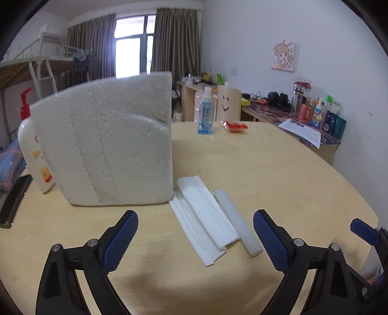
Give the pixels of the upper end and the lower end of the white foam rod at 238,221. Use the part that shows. 217,188 and 258,254
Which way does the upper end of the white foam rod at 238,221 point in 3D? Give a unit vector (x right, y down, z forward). (-0.33, -0.52, 0.79)
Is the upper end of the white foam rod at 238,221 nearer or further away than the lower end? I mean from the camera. further away
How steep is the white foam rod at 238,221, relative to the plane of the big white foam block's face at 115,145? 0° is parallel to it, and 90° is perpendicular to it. 82°
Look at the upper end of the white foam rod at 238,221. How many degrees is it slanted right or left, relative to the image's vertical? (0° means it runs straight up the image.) 32° left
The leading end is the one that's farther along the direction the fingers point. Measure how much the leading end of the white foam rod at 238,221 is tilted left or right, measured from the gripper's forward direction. 21° left
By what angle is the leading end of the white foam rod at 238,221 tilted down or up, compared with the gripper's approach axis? 22° up
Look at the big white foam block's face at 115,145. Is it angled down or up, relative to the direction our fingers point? down
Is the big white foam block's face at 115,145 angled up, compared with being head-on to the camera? no
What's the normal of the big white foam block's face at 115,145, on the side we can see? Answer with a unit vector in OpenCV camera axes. (0.20, 0.52, -0.83)
